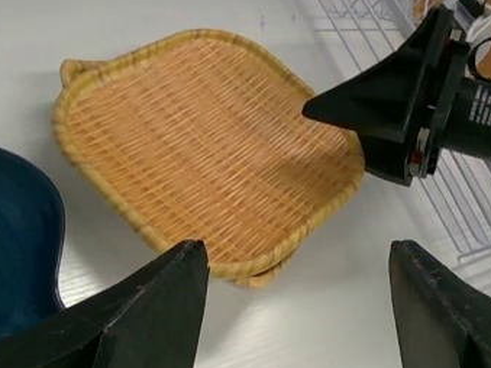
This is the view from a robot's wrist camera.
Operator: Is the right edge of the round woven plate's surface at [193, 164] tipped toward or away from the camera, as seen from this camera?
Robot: away from the camera
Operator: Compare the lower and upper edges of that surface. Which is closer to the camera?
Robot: the lower edge
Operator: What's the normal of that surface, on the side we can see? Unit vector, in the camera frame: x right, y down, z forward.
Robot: [0.29, -0.50, -0.81]
